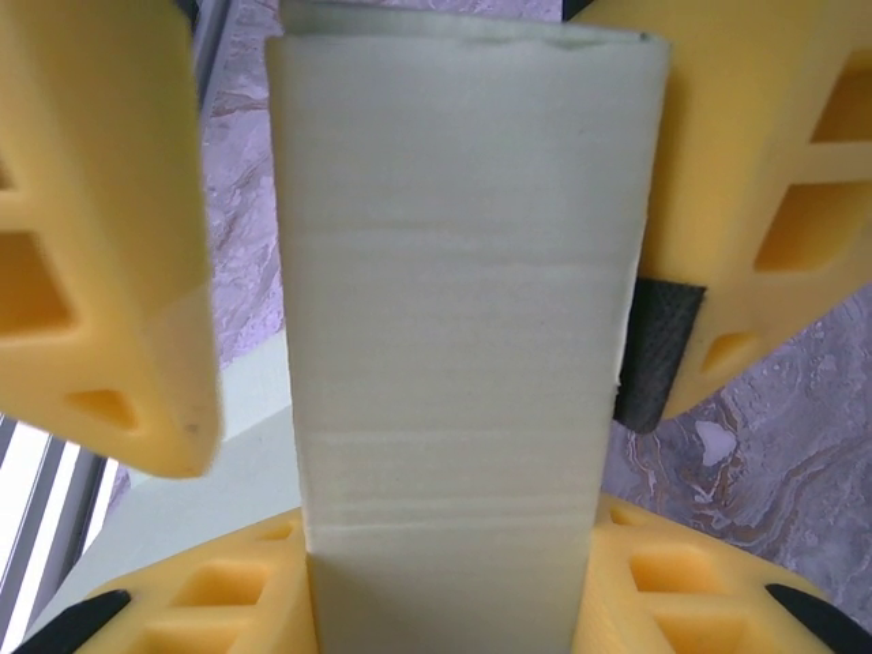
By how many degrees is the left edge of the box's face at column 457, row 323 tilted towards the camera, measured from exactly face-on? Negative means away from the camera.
6
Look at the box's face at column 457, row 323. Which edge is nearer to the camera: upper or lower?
Upper
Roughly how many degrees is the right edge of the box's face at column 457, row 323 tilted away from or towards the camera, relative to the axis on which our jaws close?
Away by 3°
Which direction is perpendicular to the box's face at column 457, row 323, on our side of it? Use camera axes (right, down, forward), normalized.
(0.06, 0.37, -0.93)
